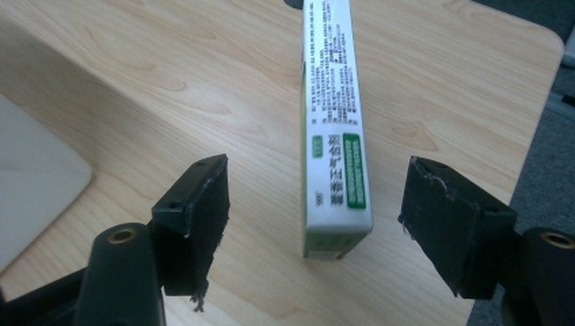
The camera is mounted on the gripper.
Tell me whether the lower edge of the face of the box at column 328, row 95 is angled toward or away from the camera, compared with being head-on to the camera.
toward
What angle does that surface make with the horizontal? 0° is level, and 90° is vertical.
2 deg
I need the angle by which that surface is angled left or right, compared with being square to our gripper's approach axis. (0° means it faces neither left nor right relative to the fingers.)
3 deg left
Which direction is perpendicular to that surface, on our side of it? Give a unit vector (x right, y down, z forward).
(-0.04, -0.40, -0.92)
